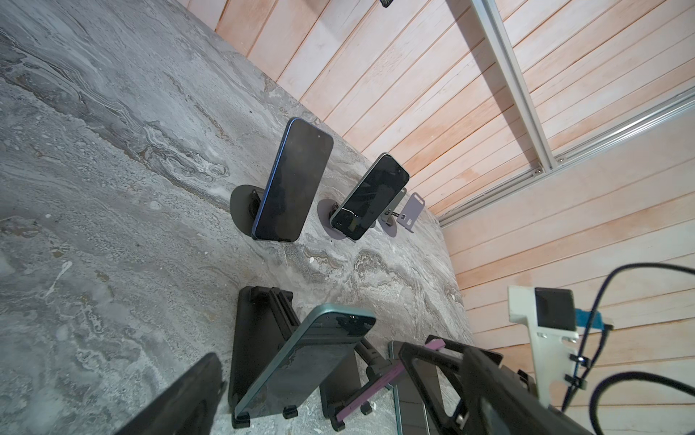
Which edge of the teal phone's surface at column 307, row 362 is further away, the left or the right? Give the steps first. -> Normal (right, down, forward): (0.36, 0.57, -0.74)
Result: right
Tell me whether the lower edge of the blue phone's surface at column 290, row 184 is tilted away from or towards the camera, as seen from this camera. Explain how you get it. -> Normal (right, down, forward): (0.62, 0.40, -0.67)
Result: away
